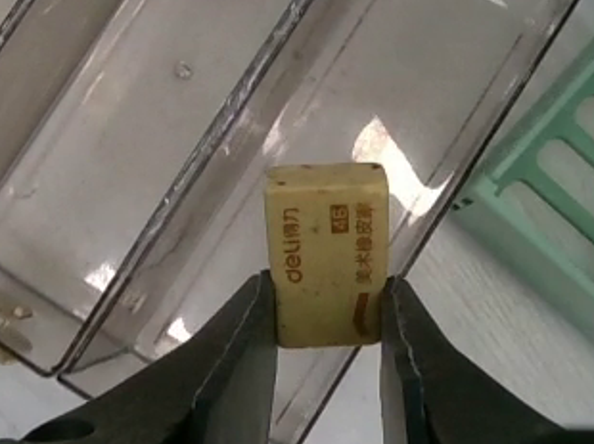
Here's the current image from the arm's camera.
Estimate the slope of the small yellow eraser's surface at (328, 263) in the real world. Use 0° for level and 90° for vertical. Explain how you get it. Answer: Normal (right, down, forward): [-0.02, 0.36, -0.93]
Up: [-0.11, -0.03, -0.99]
Result: 24 degrees
